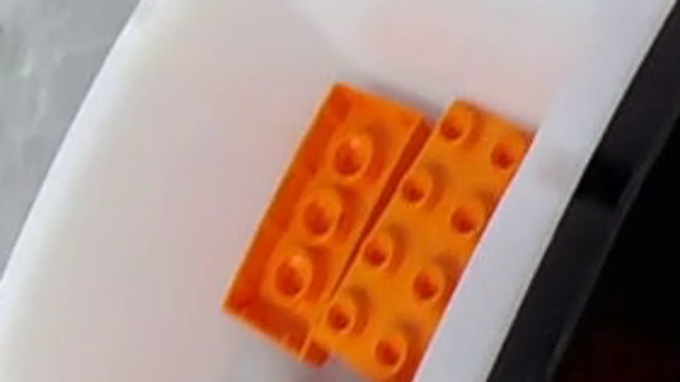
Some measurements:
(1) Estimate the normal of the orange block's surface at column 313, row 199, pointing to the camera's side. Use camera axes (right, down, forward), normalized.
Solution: [-0.48, -0.31, -0.82]
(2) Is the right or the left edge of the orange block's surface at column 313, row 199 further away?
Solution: the left edge
